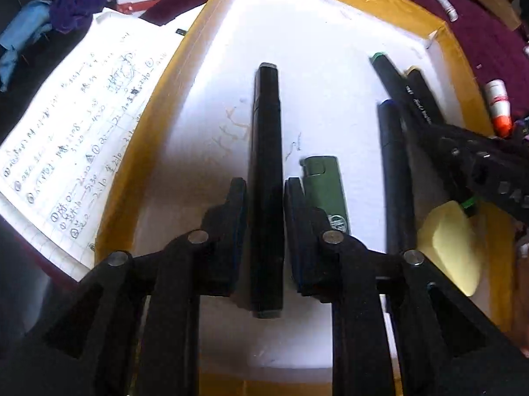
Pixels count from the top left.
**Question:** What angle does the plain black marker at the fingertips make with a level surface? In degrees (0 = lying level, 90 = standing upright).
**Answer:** 1 degree

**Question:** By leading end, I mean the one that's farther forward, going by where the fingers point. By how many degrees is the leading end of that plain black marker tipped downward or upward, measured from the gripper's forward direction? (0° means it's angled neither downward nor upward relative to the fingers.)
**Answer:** up by 40 degrees

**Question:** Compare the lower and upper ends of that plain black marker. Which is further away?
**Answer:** upper

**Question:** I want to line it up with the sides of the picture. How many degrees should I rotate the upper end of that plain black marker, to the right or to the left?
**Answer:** 0 degrees

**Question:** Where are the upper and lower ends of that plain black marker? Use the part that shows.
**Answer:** <265, 63> and <266, 318>

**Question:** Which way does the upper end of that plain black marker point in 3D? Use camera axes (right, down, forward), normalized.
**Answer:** x=0.00, y=-0.95, z=0.30

